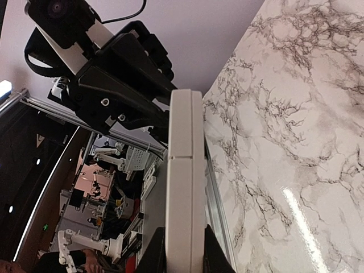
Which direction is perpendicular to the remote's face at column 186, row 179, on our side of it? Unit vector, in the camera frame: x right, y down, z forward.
(0.06, -0.36, -0.93)
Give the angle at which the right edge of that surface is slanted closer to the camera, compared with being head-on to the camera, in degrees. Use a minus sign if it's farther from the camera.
-5
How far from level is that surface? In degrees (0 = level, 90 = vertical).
68°
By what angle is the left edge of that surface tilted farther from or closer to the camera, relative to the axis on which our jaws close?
closer to the camera by 2°
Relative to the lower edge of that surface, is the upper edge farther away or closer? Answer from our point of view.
farther away
